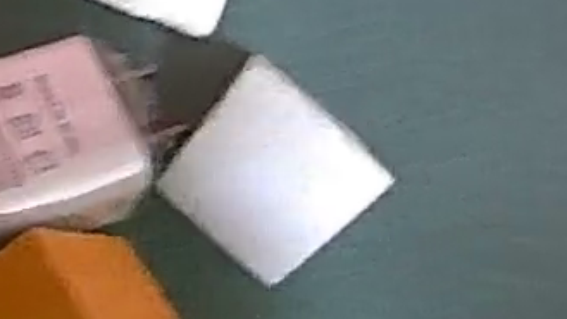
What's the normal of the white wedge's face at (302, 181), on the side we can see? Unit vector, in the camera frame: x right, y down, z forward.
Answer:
x=-0.36, y=0.64, z=-0.68
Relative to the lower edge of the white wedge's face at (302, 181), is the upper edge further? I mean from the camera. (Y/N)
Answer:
N
